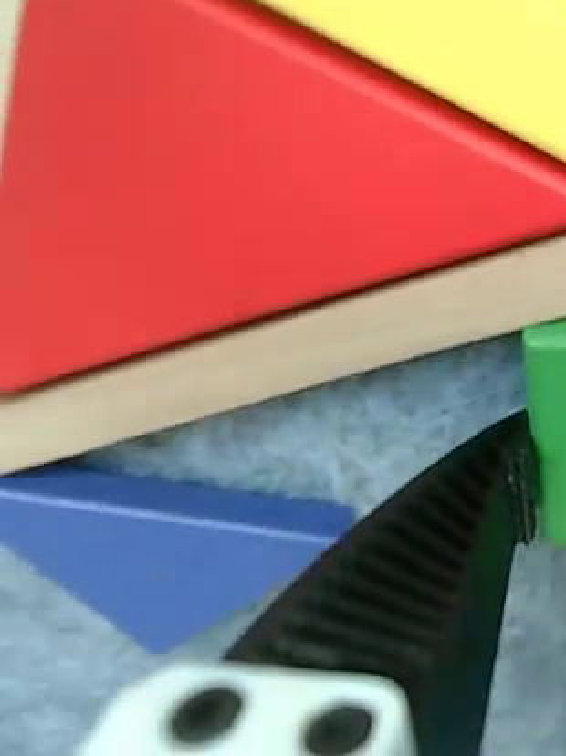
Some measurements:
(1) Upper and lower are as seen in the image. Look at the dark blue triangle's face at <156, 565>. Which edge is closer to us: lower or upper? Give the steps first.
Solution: Normal (right, down, forward): (-0.35, 0.50, -0.79)
Result: the upper edge
